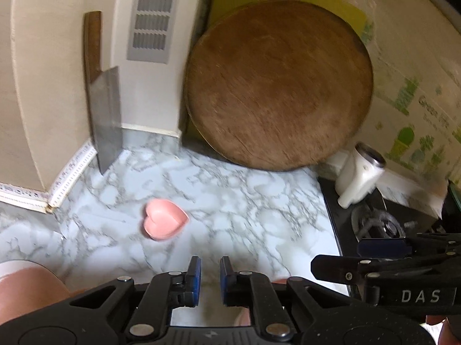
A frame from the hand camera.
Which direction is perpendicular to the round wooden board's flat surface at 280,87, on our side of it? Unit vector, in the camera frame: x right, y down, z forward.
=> [0.07, 0.66, -0.75]
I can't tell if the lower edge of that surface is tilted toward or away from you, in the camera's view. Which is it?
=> away from me
